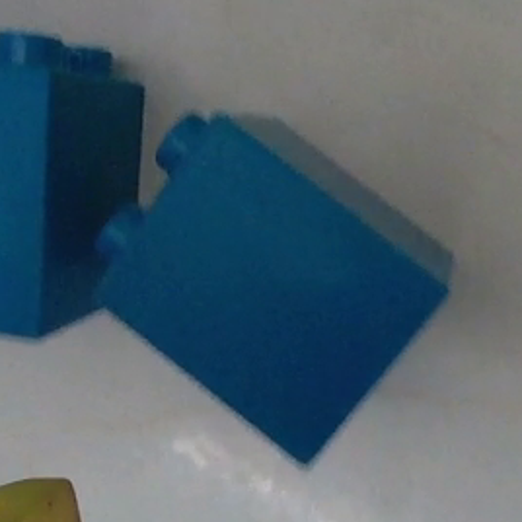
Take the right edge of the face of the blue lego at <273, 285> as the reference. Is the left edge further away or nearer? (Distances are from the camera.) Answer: further away
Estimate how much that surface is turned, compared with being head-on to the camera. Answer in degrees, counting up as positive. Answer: -11
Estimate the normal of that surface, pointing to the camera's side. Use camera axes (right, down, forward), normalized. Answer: x=-0.26, y=0.16, z=-0.95
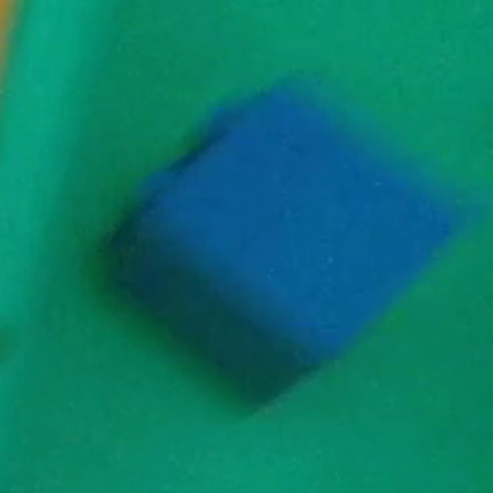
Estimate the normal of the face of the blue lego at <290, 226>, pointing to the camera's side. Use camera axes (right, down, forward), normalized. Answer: x=0.31, y=-0.36, z=-0.88
